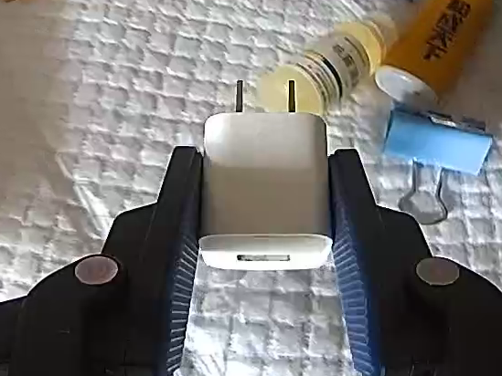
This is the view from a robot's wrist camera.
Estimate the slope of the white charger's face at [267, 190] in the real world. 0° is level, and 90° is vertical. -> 13°
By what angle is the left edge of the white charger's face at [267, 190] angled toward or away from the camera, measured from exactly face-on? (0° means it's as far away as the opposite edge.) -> Toward the camera by 5°
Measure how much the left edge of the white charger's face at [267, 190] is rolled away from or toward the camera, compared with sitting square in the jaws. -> Toward the camera by 3°
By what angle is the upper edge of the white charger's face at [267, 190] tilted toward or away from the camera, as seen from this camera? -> Away from the camera by 16°
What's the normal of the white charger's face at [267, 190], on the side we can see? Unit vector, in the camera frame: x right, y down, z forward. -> (0.06, -0.28, -0.96)
